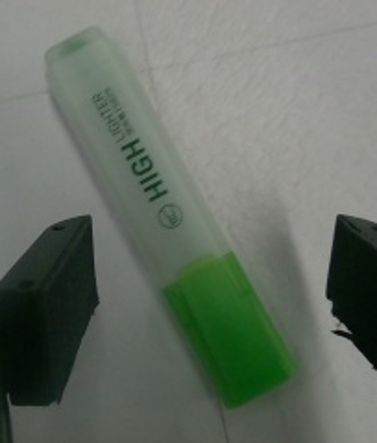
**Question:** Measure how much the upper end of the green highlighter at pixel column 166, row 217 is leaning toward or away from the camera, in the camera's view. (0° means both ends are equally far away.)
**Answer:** Away by 6 degrees.

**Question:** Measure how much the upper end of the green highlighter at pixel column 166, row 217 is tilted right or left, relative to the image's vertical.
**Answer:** Left by 28 degrees.

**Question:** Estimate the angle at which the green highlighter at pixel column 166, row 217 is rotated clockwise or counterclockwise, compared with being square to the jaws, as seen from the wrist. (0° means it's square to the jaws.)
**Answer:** Counterclockwise by 30 degrees.

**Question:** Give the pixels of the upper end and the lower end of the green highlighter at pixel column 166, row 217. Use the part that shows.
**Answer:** column 71, row 38 and column 260, row 394

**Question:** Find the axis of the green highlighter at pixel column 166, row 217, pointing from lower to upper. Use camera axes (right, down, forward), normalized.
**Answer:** [-0.47, -0.88, 0.06]

